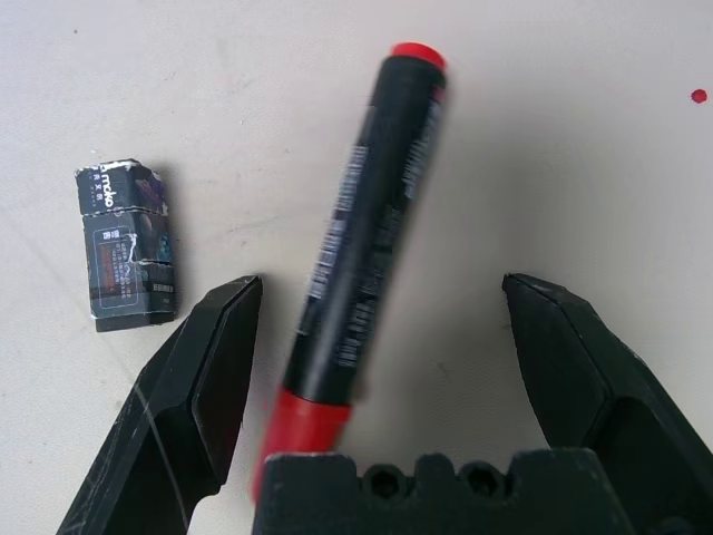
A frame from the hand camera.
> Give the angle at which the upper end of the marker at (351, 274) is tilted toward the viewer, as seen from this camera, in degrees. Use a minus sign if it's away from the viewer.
-1
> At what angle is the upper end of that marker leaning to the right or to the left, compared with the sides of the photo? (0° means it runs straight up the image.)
18 degrees right.
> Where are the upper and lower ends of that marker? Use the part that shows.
(424, 45) and (278, 505)
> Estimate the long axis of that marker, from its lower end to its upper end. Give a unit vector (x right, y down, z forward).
[0.30, -0.95, 0.03]
